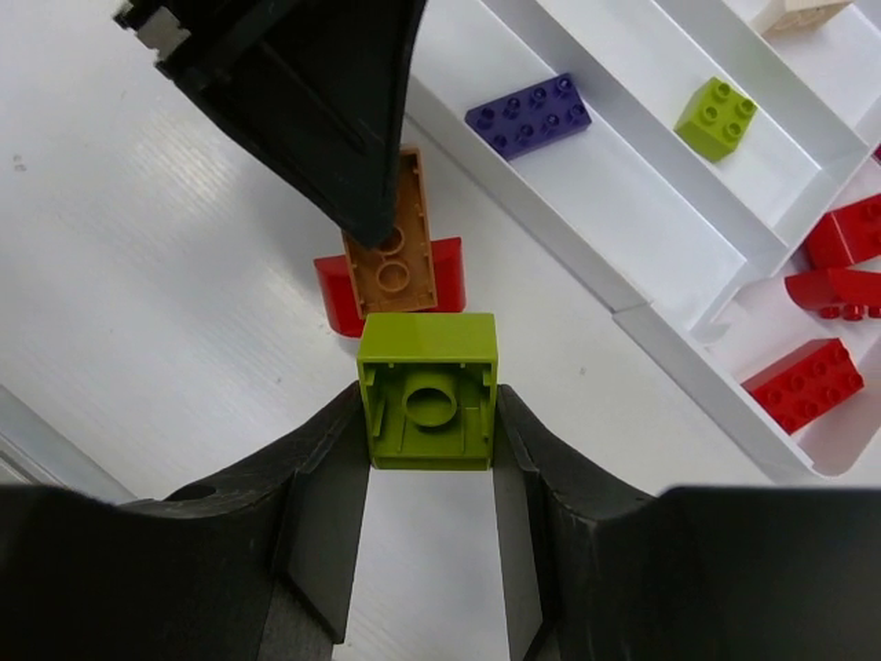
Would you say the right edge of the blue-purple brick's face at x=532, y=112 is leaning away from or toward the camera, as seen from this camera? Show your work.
Normal (right, down, forward): (0.12, -0.10, -0.99)
Result: Away.

